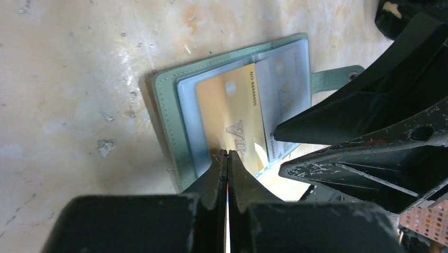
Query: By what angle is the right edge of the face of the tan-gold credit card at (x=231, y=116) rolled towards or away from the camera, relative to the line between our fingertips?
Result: away by 41 deg
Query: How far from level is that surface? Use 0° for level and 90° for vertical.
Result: 2 deg
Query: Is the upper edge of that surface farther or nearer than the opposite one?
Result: nearer
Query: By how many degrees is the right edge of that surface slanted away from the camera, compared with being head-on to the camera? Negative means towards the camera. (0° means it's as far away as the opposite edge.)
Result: 43
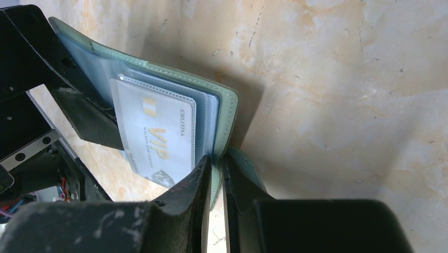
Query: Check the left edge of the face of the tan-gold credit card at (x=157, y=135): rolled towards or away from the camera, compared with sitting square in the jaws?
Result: away
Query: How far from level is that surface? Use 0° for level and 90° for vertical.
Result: 31 deg
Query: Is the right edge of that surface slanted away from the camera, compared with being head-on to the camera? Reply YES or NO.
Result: NO
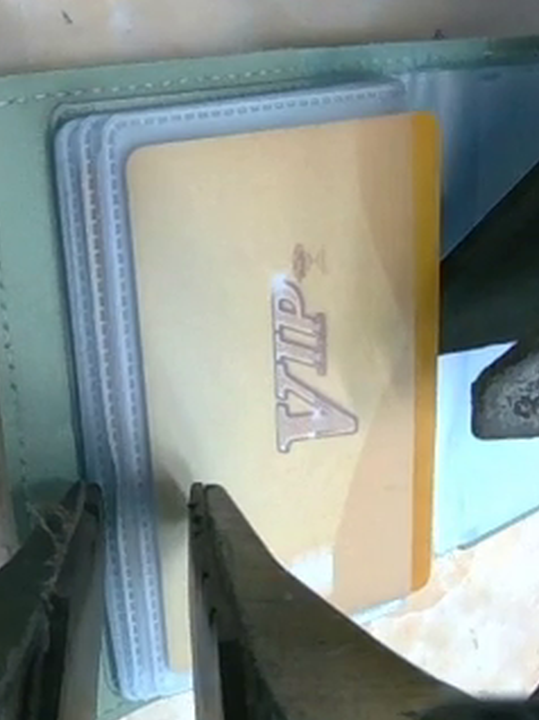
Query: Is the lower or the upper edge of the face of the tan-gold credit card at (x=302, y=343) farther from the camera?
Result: lower
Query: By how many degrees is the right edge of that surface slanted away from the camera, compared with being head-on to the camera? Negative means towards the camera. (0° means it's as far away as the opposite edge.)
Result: 36
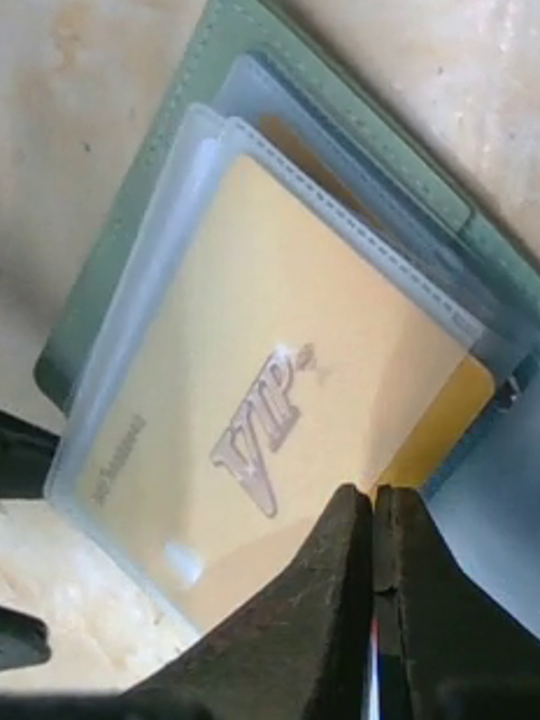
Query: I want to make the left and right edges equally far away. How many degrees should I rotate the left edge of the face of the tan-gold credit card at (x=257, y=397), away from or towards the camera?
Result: turn it towards the camera by 41 deg
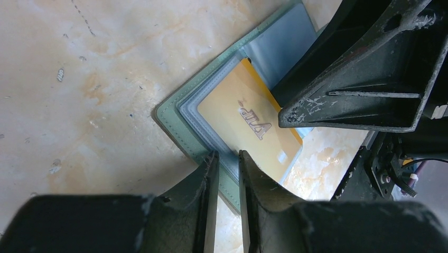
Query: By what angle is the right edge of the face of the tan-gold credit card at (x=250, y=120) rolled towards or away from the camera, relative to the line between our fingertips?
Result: away by 32 deg
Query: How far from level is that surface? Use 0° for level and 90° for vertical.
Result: 3 deg
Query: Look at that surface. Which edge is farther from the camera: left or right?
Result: right
